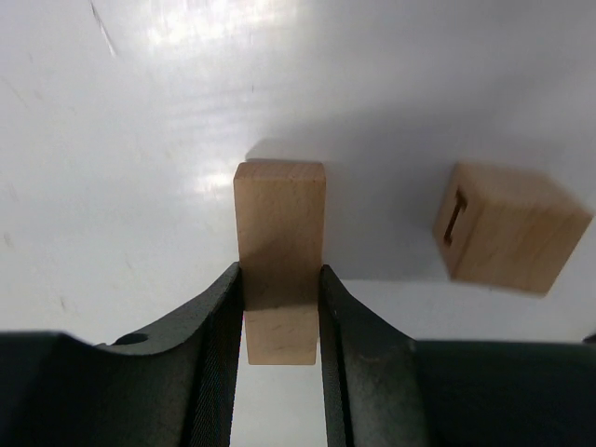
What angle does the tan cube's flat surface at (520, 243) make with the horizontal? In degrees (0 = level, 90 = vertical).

4°

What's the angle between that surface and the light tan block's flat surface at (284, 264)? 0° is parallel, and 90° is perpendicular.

12°

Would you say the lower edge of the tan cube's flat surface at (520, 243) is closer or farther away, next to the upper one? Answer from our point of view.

Farther away

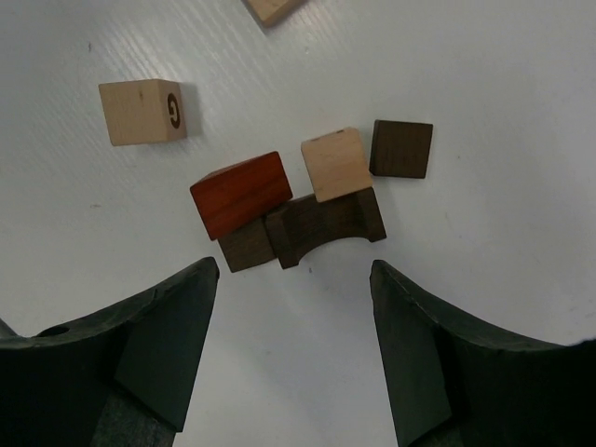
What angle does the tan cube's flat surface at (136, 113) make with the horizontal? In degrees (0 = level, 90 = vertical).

1°

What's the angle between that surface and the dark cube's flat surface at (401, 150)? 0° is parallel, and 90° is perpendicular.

1°

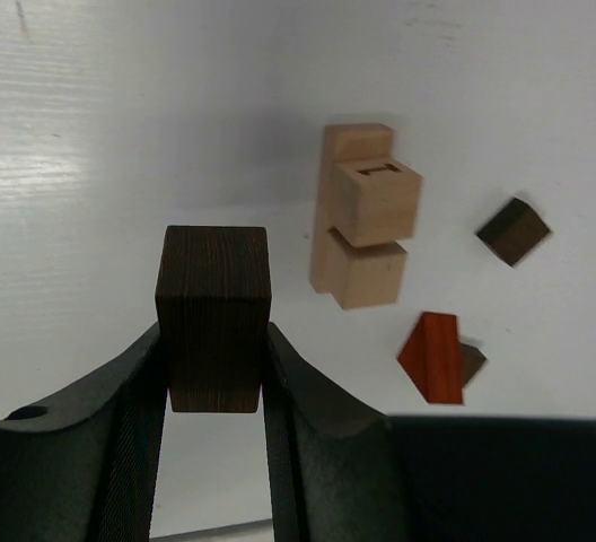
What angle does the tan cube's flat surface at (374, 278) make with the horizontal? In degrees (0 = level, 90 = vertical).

1°

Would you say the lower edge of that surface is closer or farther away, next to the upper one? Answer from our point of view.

Farther away

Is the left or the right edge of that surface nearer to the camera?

Left

